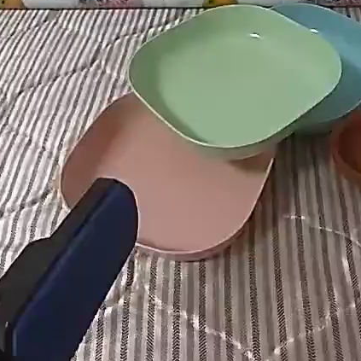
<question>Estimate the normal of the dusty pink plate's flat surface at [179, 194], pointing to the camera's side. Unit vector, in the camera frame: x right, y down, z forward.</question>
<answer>(-0.19, -0.60, -0.78)</answer>
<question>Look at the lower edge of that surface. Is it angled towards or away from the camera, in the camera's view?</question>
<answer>towards the camera</answer>
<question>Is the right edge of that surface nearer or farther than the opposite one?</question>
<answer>nearer</answer>
